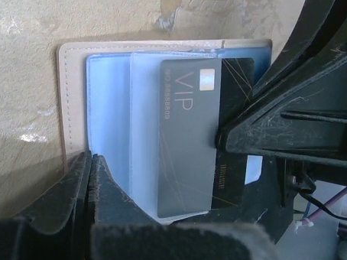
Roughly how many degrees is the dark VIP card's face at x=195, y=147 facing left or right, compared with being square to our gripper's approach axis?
right by 1°
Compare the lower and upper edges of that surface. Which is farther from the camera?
the lower edge
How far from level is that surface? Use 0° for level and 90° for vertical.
40°
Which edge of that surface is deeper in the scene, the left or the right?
the right edge
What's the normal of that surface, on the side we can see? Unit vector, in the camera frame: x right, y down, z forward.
x=0.23, y=0.26, z=-0.94
